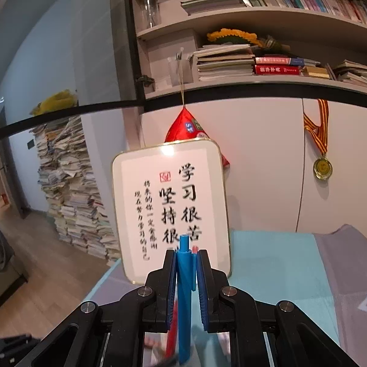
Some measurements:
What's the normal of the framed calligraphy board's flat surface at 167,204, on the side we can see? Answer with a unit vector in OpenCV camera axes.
x=-0.13, y=-0.09, z=-0.99
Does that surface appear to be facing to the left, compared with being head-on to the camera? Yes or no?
Yes
